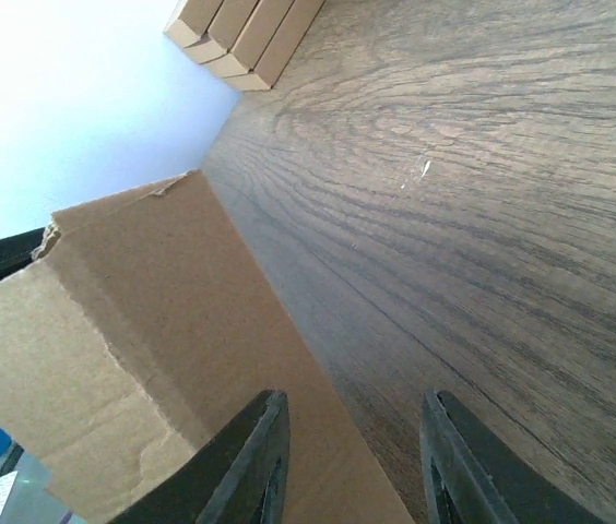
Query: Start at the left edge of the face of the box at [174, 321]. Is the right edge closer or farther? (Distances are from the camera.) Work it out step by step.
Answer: Normal (right, down, forward): (0.66, -0.18, -0.73)
Result: Farther.
